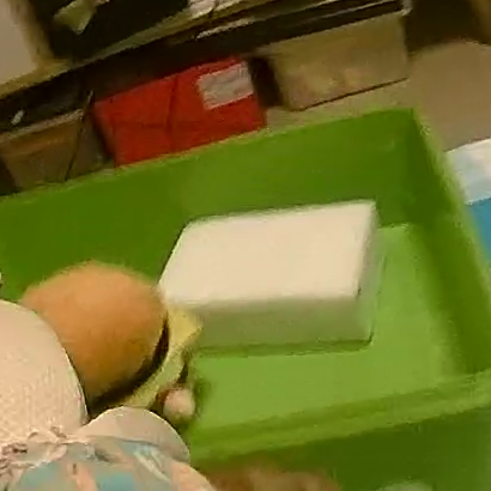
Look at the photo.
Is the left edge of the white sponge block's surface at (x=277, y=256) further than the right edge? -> Yes.
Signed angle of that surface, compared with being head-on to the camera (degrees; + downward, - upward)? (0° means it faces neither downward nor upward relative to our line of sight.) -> -52
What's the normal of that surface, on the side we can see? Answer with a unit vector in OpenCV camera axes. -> [-0.28, -0.77, -0.57]
